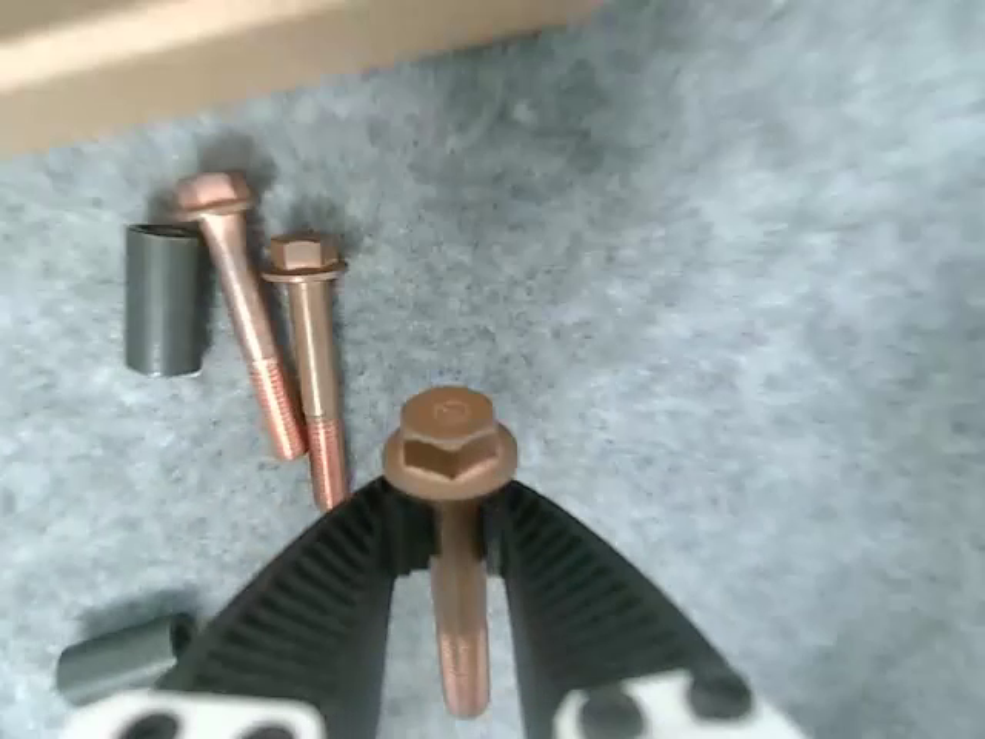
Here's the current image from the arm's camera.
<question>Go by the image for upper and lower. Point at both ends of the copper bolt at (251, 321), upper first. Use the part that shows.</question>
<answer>(206, 173) and (293, 458)</answer>
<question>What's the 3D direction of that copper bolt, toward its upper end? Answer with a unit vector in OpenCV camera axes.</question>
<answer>(-0.15, -0.91, -0.39)</answer>
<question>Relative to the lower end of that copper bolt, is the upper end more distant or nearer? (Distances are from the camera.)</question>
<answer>Nearer.</answer>
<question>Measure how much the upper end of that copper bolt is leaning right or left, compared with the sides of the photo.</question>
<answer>Left by 17°.</answer>
